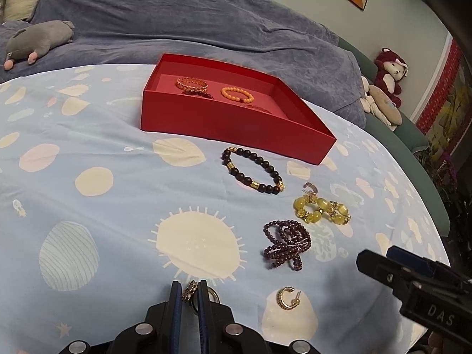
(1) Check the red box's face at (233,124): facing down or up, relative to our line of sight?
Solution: down
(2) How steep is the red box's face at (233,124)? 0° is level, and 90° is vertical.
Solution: 90°
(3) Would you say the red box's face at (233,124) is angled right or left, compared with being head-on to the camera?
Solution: right
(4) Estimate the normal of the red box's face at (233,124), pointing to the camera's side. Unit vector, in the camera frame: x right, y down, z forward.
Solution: [0.14, 0.69, -0.71]
